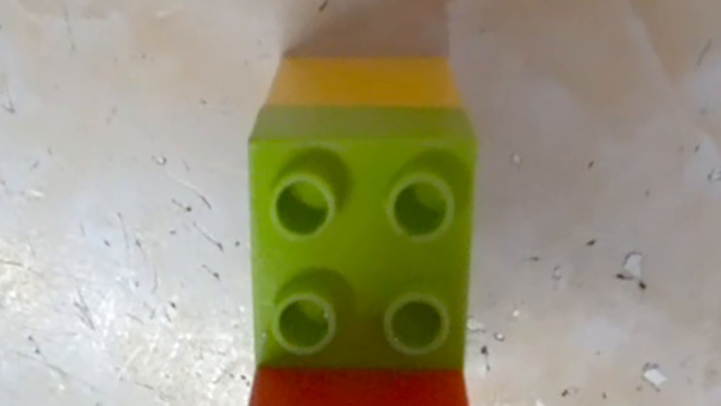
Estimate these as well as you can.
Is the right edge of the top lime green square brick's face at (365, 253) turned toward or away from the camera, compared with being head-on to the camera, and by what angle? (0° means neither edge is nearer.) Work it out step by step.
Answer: Normal (right, down, forward): [0.04, 0.13, -0.99]
Result: away from the camera by 3°
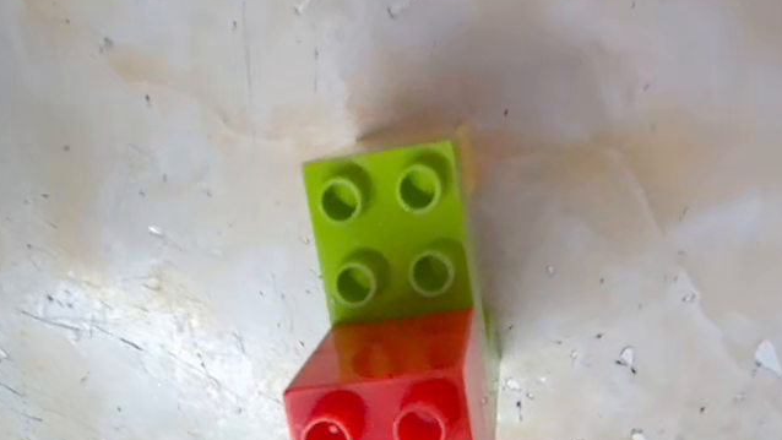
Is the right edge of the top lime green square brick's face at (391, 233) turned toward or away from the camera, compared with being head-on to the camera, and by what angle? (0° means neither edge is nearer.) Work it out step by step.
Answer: Normal (right, down, forward): [-0.15, 0.09, -0.98]
Result: toward the camera by 9°
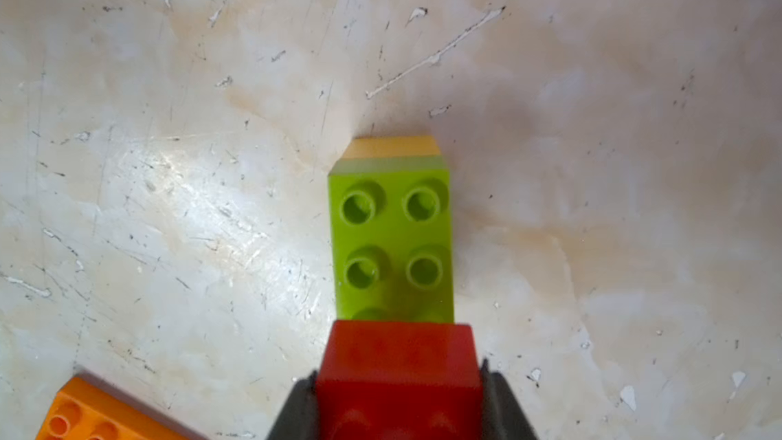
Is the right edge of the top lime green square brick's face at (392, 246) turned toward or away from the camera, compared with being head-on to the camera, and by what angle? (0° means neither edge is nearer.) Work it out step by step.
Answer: Normal (right, down, forward): [-0.02, 0.24, -0.97]
Result: toward the camera by 1°
